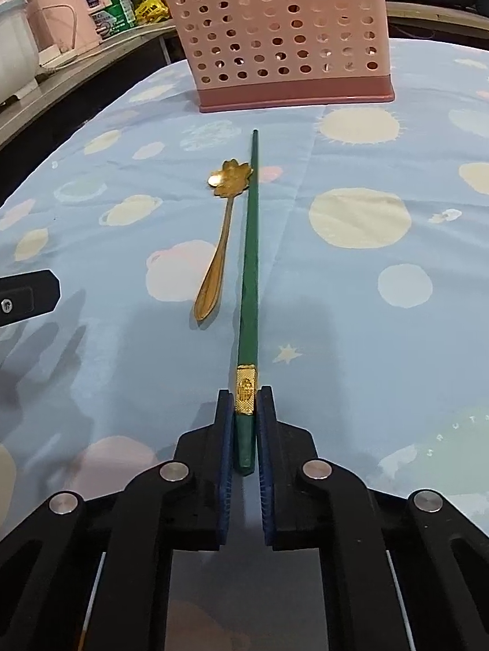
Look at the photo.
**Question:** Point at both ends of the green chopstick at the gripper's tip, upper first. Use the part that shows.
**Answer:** 254,130 and 243,474

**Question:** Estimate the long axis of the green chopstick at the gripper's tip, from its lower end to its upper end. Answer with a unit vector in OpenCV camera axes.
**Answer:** x=0.03, y=-0.82, z=0.58

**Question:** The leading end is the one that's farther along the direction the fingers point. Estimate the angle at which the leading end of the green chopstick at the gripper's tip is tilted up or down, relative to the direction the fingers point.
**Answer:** up by 38°

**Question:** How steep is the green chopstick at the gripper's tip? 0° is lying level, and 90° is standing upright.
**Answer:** 2°

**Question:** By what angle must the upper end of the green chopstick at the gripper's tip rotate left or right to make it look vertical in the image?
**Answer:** turn it left by 2°

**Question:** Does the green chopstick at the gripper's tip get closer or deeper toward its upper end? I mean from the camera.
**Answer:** deeper

